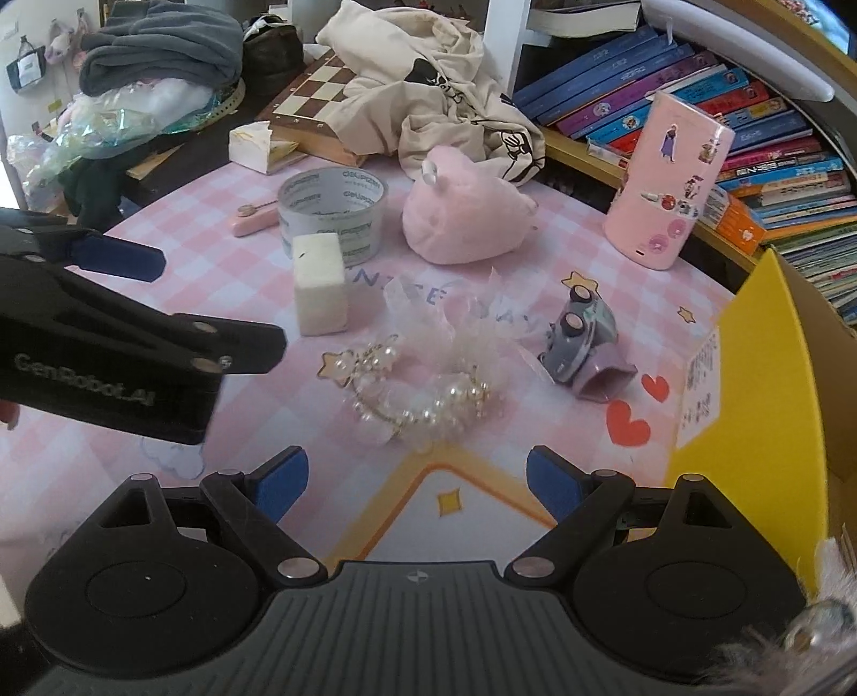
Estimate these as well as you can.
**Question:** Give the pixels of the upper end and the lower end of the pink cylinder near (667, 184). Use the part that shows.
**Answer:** (697, 108) and (631, 259)

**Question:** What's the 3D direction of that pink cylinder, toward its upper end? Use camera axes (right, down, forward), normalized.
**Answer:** [0.14, -0.65, -0.74]

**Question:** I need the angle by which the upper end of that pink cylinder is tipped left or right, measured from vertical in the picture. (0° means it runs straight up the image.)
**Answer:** 24° right.

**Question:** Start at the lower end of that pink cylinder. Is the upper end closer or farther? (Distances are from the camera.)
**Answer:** Closer.

